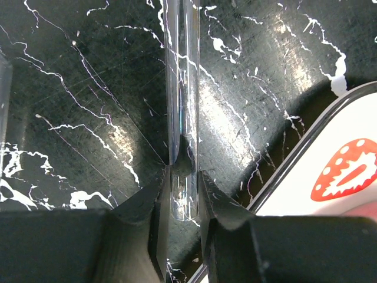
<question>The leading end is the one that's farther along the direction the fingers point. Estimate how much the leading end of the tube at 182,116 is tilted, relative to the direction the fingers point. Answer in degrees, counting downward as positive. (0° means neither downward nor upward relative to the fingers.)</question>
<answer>-56</answer>
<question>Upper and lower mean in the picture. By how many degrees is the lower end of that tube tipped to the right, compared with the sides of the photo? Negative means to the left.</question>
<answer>1</answer>
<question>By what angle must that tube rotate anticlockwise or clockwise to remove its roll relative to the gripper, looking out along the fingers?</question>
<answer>Turn it 1° clockwise</answer>
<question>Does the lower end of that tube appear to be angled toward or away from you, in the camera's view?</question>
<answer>Away</answer>
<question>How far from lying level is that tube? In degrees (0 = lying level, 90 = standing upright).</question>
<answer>5°</answer>
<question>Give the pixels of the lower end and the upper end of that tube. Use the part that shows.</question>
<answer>183,220 and 180,0</answer>
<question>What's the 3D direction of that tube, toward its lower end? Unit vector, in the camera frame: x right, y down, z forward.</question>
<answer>x=0.01, y=0.97, z=0.25</answer>
